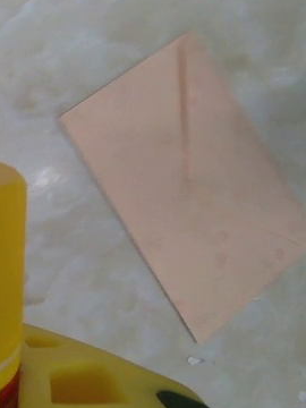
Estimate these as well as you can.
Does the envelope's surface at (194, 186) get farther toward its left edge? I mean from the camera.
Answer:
no
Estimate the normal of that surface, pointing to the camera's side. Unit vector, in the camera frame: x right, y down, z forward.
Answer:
[0.59, -0.03, -0.80]
